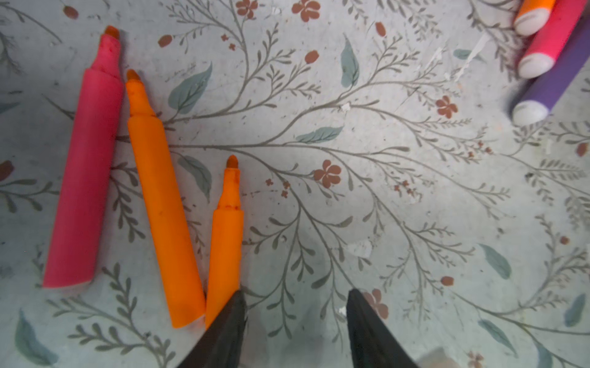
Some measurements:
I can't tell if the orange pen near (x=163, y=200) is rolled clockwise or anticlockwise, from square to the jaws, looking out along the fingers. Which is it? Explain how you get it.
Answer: Ends: upper (x=133, y=69); lower (x=191, y=321)
Axis, lower to upper (right, down, forward): x=-0.27, y=-0.96, z=0.05
Fingers: x=-0.01, y=-0.45, z=0.89
Result: anticlockwise
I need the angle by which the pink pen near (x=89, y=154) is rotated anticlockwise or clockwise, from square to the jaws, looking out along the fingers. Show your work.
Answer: Ends: upper (x=112, y=26); lower (x=65, y=286)
Axis, lower to upper (right, down, forward): x=0.09, y=-0.99, z=0.10
Fingers: x=-0.01, y=-0.45, z=0.89
Result: clockwise by 7°
